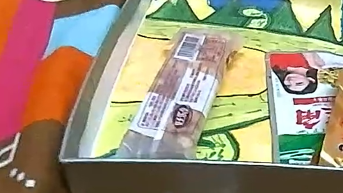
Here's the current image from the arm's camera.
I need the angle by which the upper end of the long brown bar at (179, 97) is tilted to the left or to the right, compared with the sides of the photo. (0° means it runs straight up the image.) right by 24 degrees
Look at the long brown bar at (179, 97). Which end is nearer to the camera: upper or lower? lower
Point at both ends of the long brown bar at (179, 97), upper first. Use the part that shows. (214, 24) and (148, 171)
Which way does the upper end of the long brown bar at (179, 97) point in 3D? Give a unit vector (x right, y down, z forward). x=0.26, y=-0.59, z=0.76
